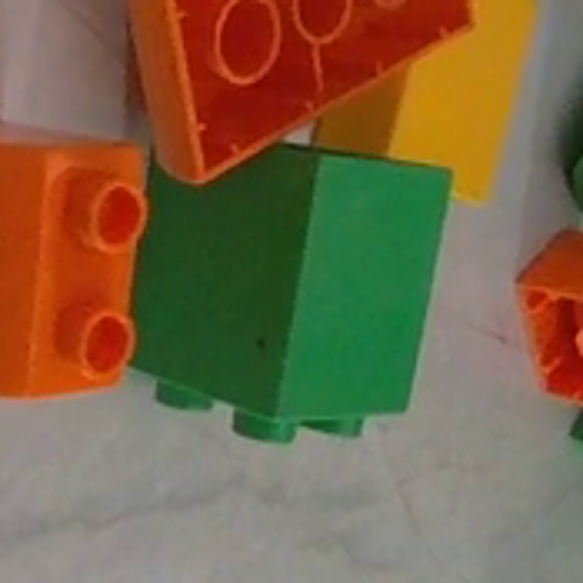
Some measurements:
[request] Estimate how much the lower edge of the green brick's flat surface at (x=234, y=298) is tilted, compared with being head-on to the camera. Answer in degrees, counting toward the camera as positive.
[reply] -1
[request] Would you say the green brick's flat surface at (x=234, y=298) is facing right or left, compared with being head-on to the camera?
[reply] left
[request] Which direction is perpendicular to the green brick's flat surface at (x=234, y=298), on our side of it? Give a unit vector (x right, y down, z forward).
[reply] [-0.60, 0.01, -0.80]
